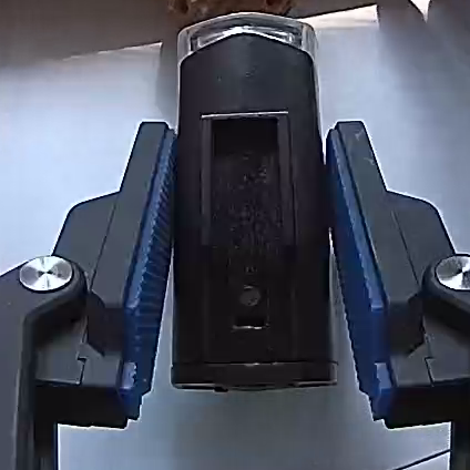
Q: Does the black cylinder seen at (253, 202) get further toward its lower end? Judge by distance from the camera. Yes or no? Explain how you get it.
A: Ends: lower (257, 388); upper (250, 14)
Axis, upper to lower (right, down, forward): [0.01, 0.98, -0.21]
Result: no
